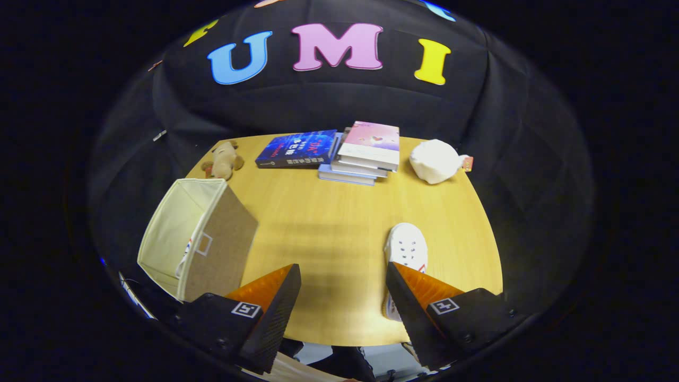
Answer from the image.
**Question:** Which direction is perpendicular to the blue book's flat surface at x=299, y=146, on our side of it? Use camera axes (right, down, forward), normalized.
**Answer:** [-0.16, -0.67, -0.73]

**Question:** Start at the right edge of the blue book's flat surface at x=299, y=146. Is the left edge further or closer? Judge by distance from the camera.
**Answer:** Further.

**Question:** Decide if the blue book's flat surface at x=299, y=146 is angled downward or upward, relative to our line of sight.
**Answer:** Up.

